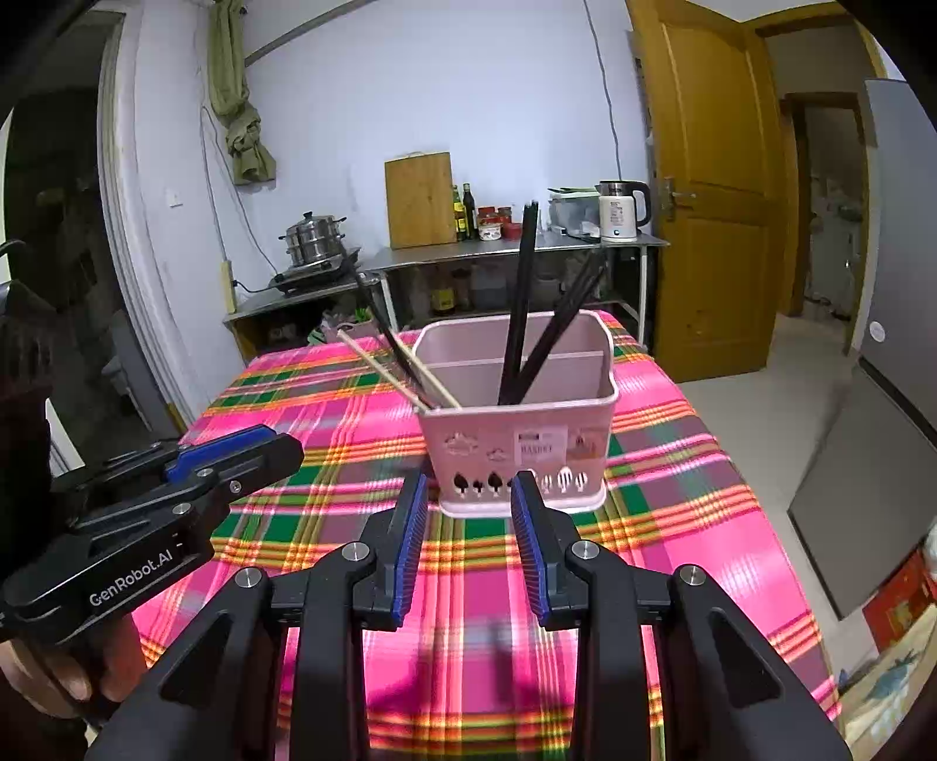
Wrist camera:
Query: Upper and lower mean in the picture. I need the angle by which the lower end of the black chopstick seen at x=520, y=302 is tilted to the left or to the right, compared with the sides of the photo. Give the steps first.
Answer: Ends: lower x=505, y=405; upper x=533, y=200
Result: Left by 8°
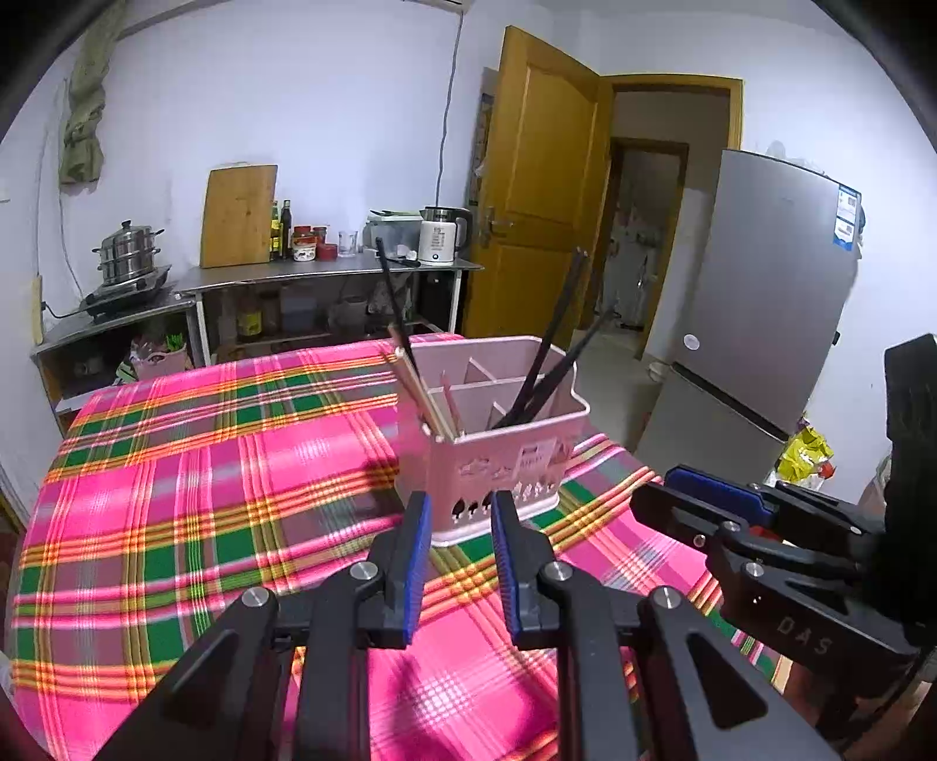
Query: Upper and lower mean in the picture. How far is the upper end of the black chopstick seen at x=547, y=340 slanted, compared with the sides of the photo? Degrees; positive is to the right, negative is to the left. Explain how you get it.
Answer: Ends: upper x=584, y=250; lower x=508, y=431
Result: 23
